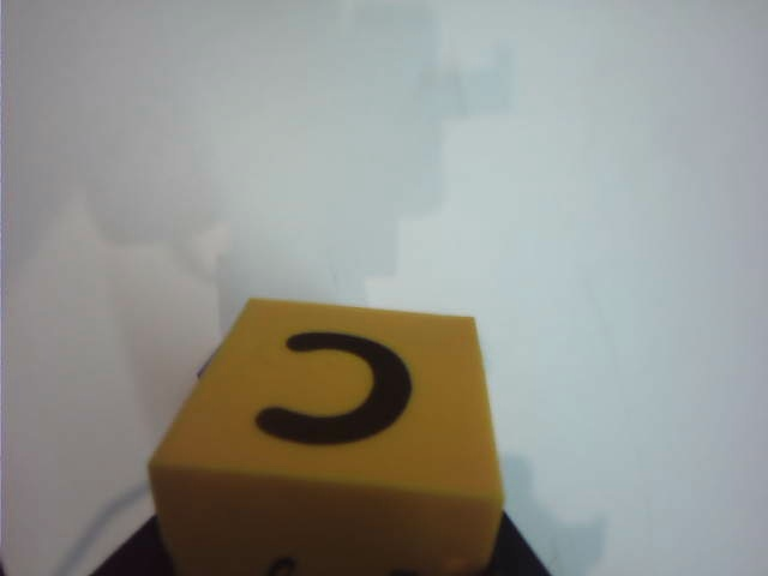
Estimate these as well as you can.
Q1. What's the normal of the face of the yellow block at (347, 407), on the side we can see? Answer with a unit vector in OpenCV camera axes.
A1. x=0.06, y=-0.88, z=-0.47

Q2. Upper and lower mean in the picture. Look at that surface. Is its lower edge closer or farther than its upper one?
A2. Closer

